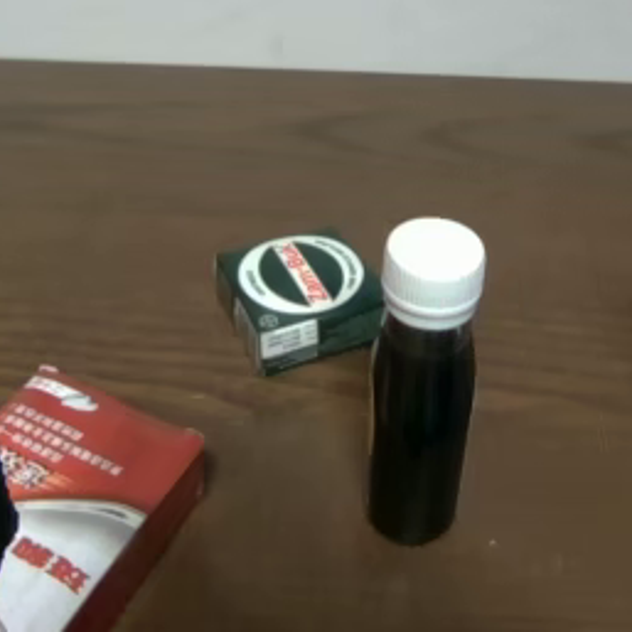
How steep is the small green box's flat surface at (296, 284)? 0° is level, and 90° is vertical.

6°

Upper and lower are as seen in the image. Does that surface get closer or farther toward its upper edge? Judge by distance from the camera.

Farther

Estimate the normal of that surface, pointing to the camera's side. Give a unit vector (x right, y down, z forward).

x=0.04, y=-0.70, z=-0.72

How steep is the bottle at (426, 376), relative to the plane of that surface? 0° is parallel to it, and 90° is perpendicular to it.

77°

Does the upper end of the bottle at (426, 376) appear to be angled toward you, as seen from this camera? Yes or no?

Yes

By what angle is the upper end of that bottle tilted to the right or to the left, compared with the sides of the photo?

To the right by 4°

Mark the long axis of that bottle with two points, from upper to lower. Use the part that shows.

(438, 219) and (413, 545)

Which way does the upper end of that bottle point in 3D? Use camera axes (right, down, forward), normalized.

x=0.00, y=-0.83, z=-0.55

